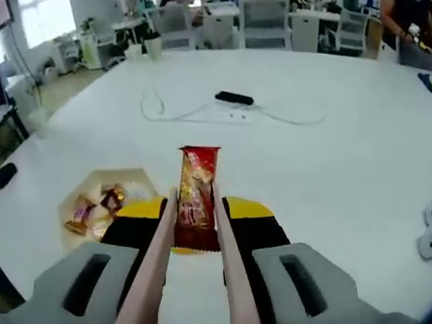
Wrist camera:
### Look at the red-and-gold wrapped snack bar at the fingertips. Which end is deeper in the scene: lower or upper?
the upper end

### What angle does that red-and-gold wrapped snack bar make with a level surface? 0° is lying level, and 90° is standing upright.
3°

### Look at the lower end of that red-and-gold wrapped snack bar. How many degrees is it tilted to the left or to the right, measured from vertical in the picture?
to the left by 2°

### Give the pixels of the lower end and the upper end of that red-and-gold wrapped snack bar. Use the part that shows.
column 194, row 251 and column 198, row 146

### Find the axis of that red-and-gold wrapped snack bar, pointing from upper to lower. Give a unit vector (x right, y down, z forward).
(0.05, 0.70, -0.71)

